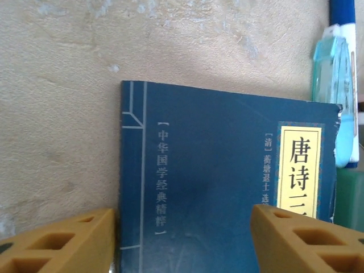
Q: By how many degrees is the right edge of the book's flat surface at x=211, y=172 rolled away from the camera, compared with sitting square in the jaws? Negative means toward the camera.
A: 24
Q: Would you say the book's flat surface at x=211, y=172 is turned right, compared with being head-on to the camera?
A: yes
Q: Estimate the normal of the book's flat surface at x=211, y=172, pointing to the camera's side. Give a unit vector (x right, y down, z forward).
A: (0.41, 0.05, -0.91)
